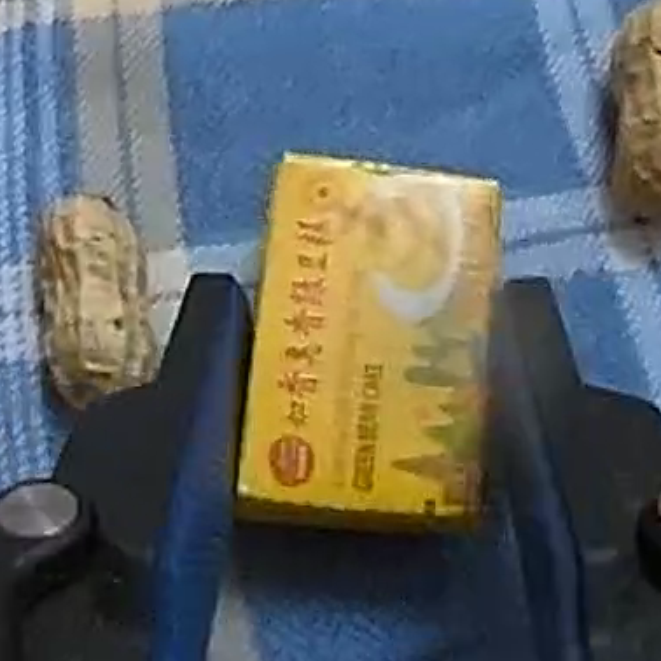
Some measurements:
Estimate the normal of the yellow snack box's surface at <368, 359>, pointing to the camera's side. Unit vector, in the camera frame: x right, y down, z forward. [0.07, -0.19, -0.98]
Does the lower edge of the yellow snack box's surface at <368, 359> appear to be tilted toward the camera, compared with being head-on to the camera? yep
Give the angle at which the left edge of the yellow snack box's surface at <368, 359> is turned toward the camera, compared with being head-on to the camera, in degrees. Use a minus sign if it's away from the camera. 6
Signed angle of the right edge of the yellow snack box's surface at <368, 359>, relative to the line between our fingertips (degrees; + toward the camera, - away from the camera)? -6
